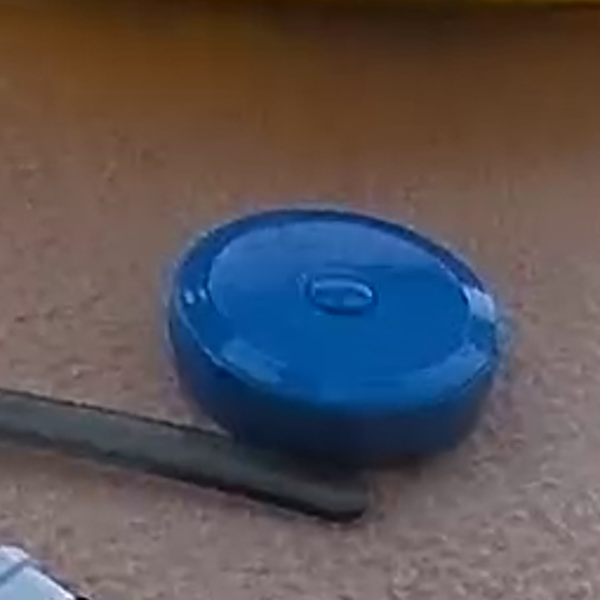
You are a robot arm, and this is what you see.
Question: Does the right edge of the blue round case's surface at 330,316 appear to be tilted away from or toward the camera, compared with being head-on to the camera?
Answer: away

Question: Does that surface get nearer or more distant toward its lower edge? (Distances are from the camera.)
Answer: nearer

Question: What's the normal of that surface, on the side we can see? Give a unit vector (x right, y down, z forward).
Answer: x=0.11, y=-0.77, z=-0.63

